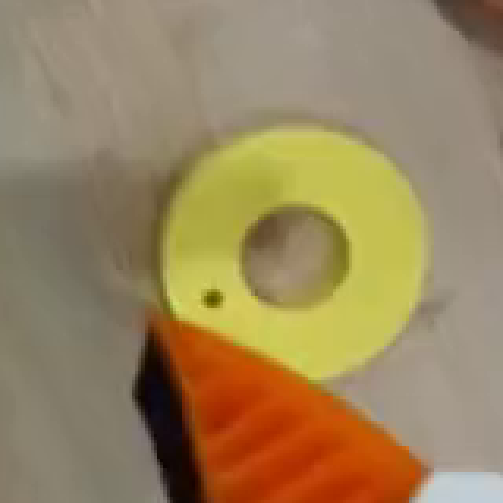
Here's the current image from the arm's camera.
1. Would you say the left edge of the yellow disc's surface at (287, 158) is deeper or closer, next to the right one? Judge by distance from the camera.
closer
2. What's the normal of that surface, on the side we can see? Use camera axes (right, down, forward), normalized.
(0.29, 0.06, -0.96)
